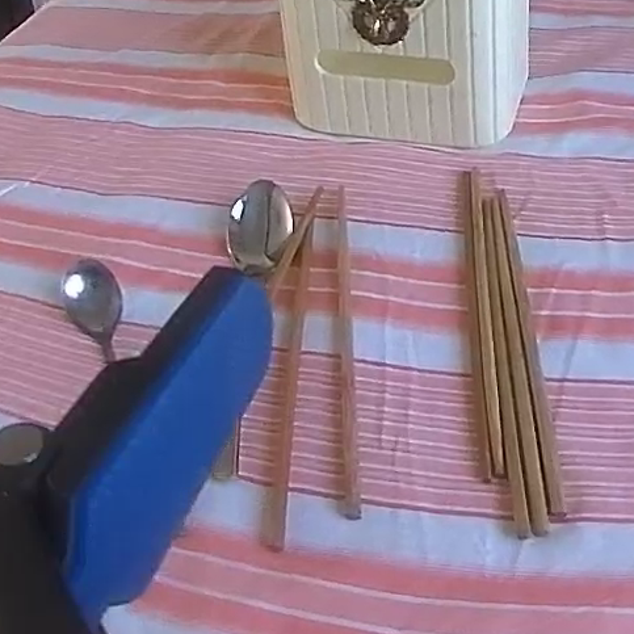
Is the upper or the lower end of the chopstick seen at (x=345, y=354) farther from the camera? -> the upper end
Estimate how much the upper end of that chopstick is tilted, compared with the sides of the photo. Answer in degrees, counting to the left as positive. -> 2
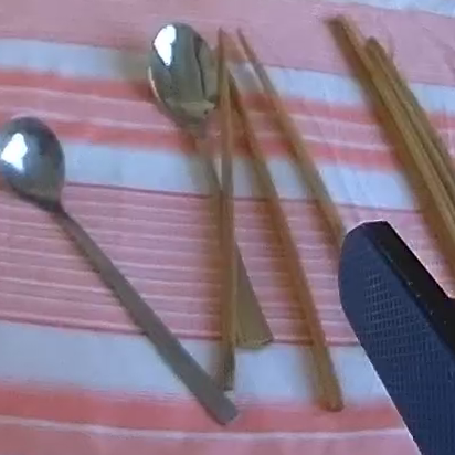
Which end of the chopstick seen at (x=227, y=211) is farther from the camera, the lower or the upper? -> the upper end
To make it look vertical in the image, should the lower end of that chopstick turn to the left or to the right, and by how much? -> turn it to the left by 1 degree
